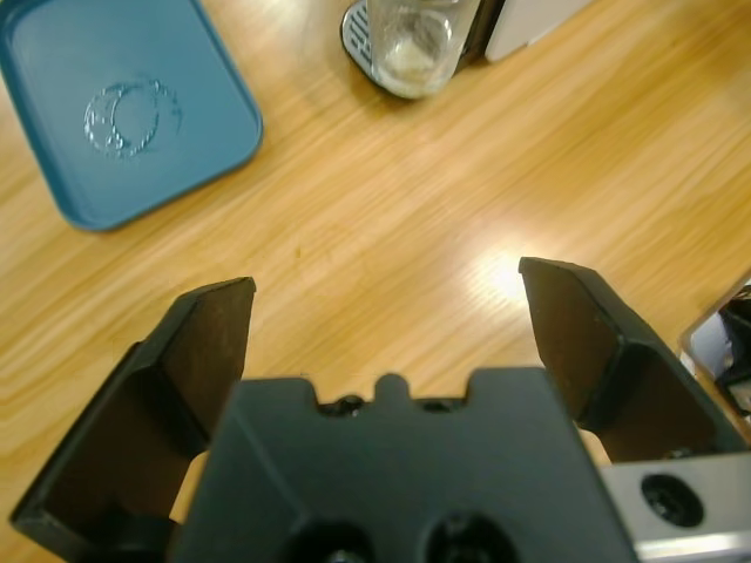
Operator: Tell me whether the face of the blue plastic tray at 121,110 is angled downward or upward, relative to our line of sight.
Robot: Up.
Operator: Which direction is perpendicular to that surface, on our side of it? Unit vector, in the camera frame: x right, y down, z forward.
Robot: x=0.02, y=-0.13, z=-0.99
